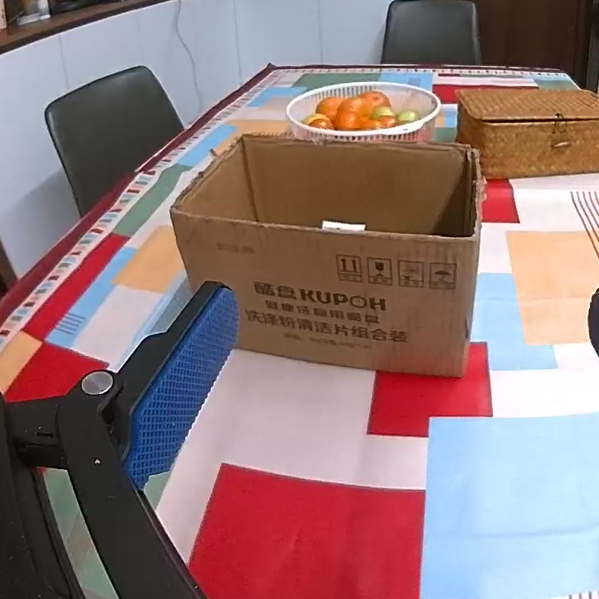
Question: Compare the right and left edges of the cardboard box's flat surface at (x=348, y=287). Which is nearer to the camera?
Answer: right

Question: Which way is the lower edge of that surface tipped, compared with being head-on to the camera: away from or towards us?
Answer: away

